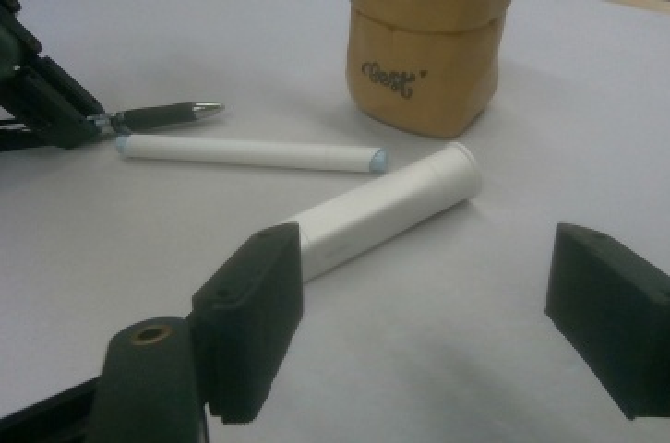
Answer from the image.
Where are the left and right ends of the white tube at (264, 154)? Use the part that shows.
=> (117, 145) and (386, 162)
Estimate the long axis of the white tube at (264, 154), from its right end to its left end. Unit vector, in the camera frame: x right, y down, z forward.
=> x=-0.96, y=-0.08, z=0.26
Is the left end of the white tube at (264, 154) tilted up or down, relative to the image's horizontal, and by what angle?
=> Up by 4°.
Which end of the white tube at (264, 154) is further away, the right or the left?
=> Left.
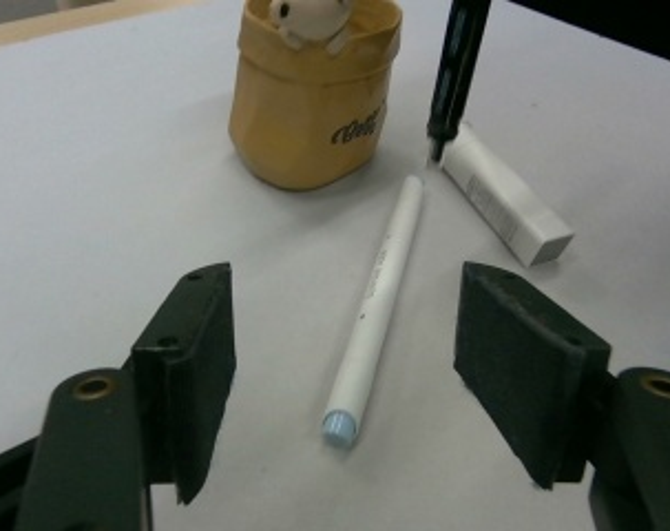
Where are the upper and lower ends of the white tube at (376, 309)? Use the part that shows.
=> (415, 176) and (335, 446)
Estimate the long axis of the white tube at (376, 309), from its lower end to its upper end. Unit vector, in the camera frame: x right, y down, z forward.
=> x=0.28, y=-0.69, z=0.67
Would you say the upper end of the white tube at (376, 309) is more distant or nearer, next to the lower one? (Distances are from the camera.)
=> More distant.
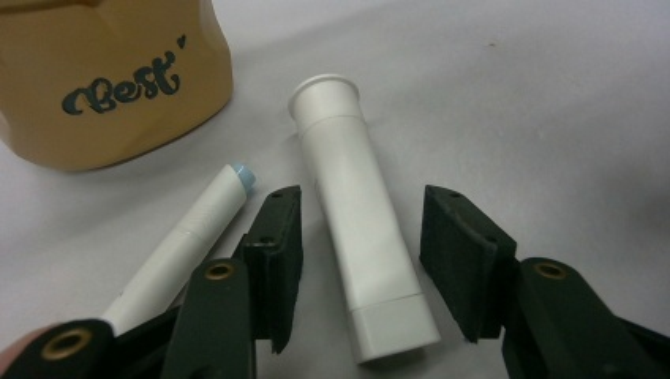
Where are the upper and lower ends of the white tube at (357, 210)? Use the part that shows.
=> (314, 77) and (403, 350)
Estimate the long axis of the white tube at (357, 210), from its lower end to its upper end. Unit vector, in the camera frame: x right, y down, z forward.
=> x=-0.26, y=-0.85, z=0.45
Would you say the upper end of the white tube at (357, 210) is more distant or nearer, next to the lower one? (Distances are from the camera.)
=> More distant.
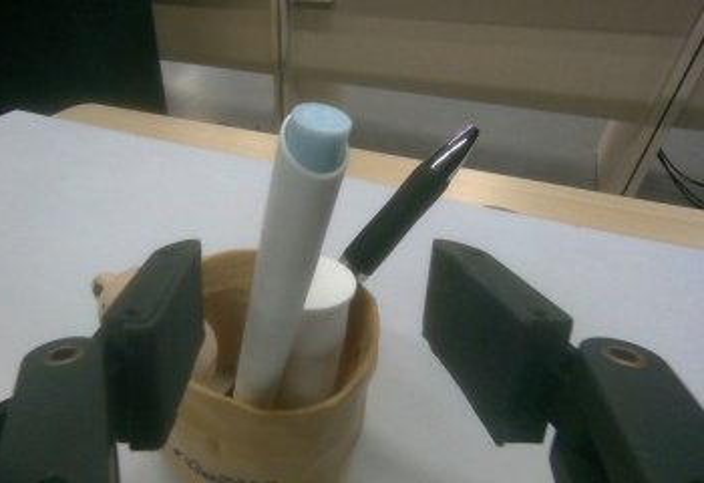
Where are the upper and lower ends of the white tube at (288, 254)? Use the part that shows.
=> (325, 105) and (251, 404)
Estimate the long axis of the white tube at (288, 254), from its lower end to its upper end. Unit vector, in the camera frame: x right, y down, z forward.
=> x=0.27, y=-0.74, z=-0.62
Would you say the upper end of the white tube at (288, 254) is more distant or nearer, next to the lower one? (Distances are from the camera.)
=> Nearer.
